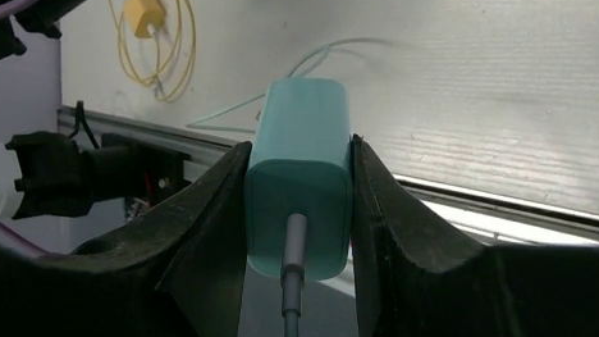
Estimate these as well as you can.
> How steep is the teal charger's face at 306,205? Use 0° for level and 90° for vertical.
45 degrees
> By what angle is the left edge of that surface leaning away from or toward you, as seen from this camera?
away by 4 degrees
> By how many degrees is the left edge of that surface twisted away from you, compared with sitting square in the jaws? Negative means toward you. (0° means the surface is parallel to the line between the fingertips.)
2
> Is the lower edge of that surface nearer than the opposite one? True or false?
false
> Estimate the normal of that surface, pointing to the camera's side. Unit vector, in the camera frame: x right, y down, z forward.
x=-0.08, y=0.48, z=-0.87
